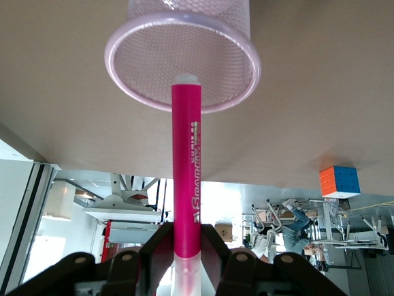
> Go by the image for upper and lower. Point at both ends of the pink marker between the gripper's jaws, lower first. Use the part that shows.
(188, 295) and (186, 73)
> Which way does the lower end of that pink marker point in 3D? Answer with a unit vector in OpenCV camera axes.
x=0.00, y=0.99, z=0.15
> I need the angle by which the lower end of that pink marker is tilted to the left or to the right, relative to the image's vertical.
1 degree right
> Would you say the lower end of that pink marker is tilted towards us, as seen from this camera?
no
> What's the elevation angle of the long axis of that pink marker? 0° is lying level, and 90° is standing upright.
60 degrees
